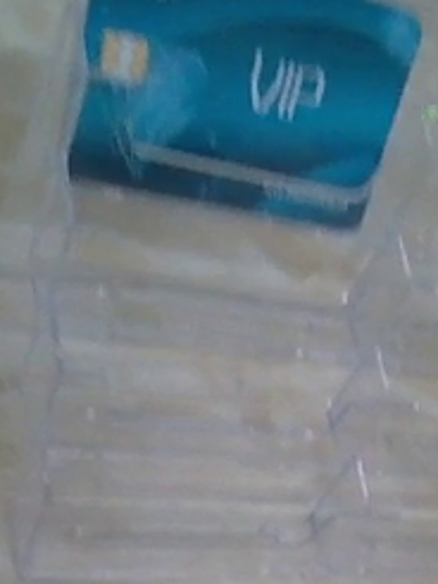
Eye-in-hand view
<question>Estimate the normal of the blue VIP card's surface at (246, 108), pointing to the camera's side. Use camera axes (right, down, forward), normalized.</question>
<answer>[0.38, 0.28, -0.88]</answer>
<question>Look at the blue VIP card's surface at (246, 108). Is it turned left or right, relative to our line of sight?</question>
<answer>right</answer>
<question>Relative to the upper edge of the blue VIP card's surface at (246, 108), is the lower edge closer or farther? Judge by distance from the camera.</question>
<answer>farther</answer>
